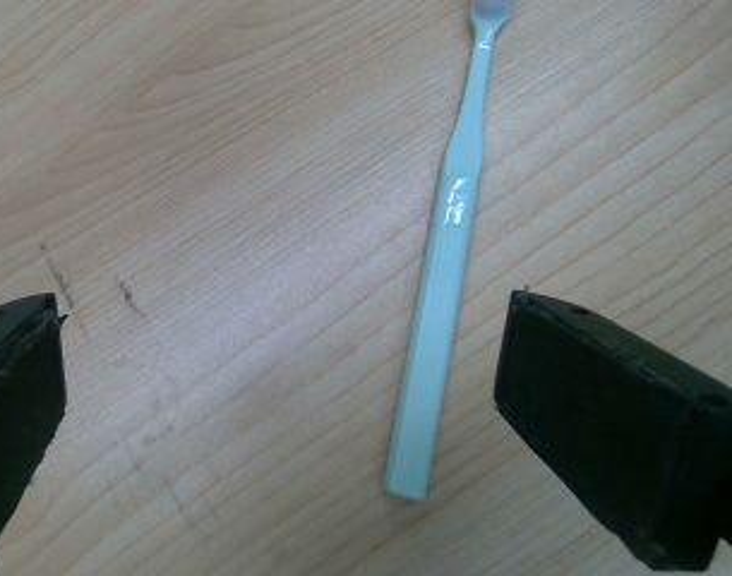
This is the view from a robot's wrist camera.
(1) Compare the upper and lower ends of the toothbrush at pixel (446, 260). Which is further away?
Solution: upper
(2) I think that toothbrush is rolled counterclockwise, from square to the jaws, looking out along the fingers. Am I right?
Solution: no
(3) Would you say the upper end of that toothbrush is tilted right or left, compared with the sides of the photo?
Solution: right
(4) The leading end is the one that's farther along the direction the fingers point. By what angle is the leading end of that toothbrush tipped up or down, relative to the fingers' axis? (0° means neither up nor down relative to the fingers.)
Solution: 64 degrees up
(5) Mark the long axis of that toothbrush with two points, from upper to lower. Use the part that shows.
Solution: (490, 0) and (404, 496)
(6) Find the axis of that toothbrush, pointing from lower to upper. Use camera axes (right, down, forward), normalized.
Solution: (0.18, -0.96, 0.20)
